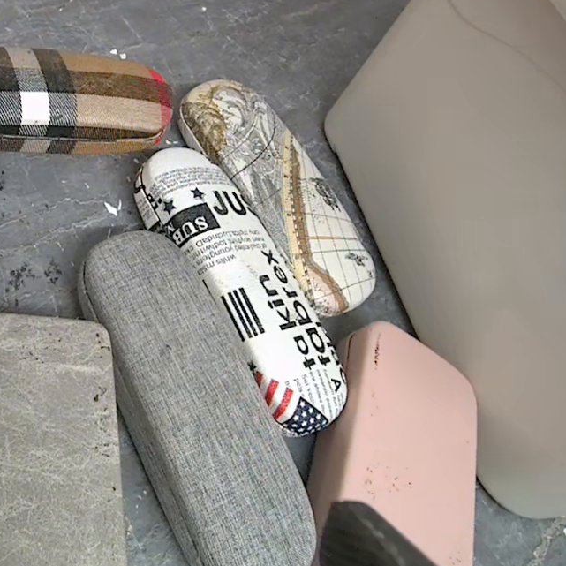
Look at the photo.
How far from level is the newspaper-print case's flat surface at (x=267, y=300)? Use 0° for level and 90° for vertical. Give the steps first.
Normal (right, down, forward): x=0.59, y=-0.44, z=-0.67
Up: x=0.54, y=-0.46, z=-0.70
Result: 3 deg
